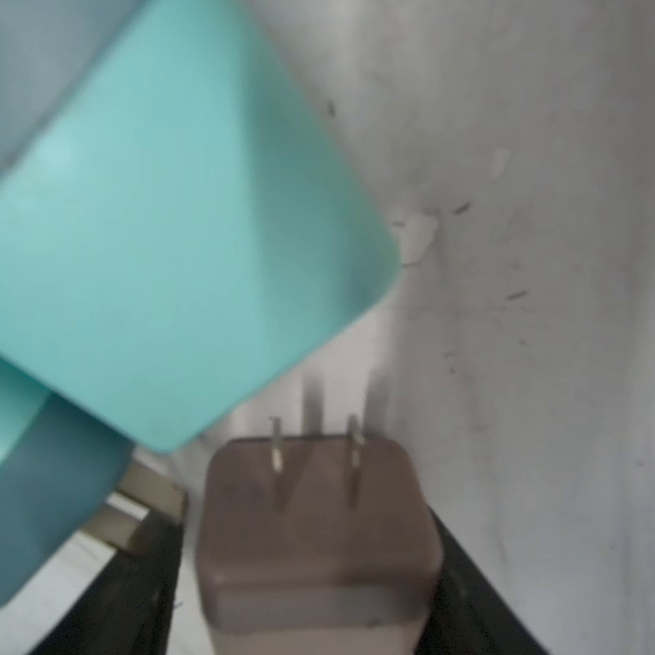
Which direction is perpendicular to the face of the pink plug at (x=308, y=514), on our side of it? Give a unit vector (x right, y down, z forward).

[0.05, -0.79, -0.61]

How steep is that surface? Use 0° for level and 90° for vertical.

85 degrees

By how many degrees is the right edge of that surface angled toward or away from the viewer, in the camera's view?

away by 2 degrees

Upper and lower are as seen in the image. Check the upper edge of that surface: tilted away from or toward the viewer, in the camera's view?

away

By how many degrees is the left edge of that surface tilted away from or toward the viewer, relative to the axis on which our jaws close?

0 degrees

